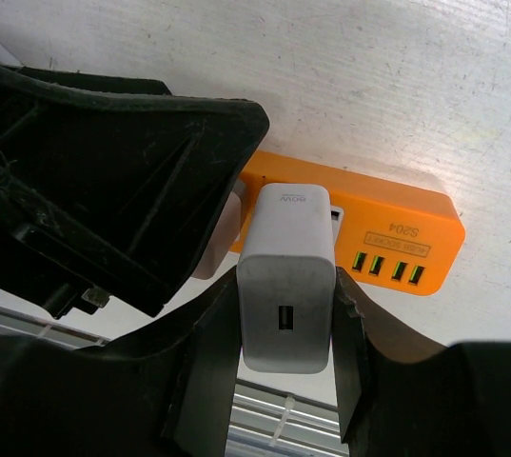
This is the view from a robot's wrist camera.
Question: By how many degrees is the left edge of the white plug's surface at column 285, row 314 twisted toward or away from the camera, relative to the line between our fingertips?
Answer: 0 deg.

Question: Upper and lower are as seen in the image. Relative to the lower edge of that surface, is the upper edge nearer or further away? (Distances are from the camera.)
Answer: Nearer.

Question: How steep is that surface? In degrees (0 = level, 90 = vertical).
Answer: 9 deg.

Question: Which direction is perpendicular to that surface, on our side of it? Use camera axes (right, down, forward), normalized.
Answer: [-0.13, 0.40, -0.91]

